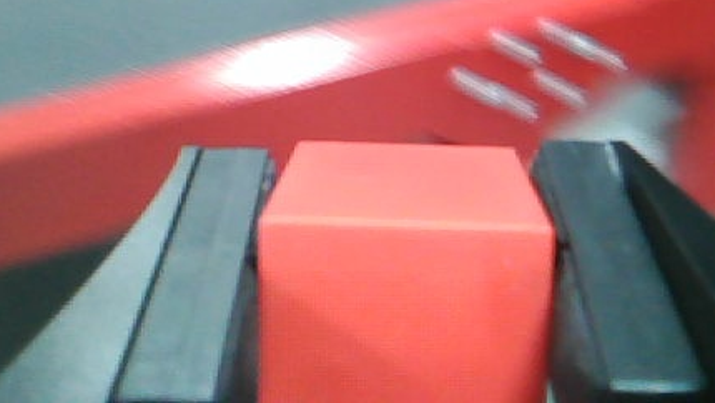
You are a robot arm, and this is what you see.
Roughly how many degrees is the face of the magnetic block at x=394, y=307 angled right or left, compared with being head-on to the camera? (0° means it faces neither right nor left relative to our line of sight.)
Left by 2°
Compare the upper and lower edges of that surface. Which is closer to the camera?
Upper
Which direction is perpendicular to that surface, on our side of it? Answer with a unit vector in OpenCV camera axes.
x=-0.07, y=0.39, z=-0.92
